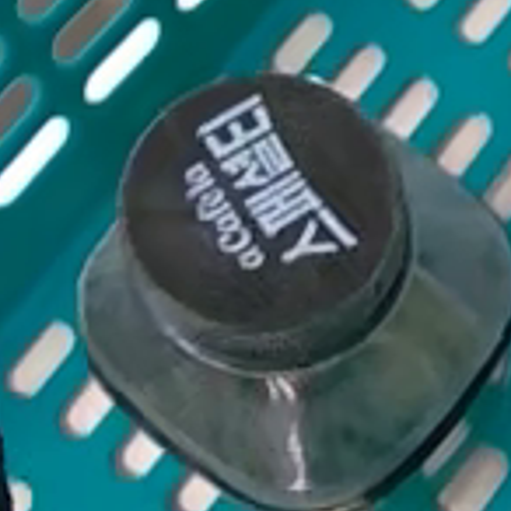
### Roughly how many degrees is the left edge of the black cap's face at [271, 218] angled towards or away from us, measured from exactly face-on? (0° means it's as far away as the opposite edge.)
Away from us by 7 degrees

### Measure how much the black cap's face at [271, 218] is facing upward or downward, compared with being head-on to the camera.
Upward by 19 degrees

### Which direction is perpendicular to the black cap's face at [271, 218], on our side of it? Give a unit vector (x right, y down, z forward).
[-0.13, -0.30, -0.94]

